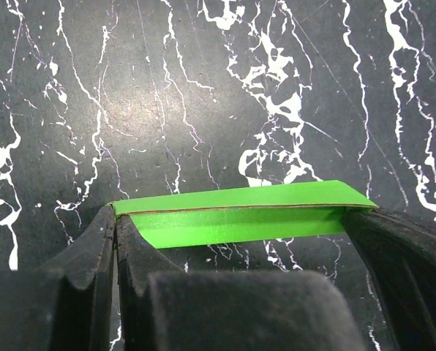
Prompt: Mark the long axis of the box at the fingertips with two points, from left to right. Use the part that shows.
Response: <114, 229> and <376, 202>

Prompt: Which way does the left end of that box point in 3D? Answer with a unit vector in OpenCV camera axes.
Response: [-0.94, 0.09, -0.32]

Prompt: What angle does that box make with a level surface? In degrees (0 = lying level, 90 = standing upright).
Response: 1°

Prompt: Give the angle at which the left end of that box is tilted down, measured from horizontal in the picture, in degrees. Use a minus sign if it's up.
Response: 6

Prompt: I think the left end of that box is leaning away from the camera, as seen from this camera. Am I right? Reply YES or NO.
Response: NO

